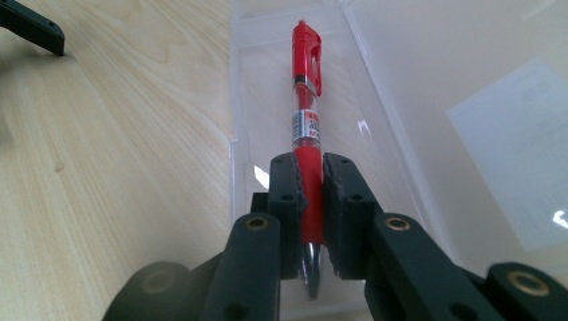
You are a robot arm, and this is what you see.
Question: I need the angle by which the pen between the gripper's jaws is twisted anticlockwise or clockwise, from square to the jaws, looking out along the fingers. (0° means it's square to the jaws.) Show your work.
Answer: Ends: upper 302,20; lower 315,298
Axis, lower to upper (right, down, forward): [-0.01, -0.90, 0.43]
Fingers: [-0.01, -0.30, 0.96]
Result: 1° anticlockwise

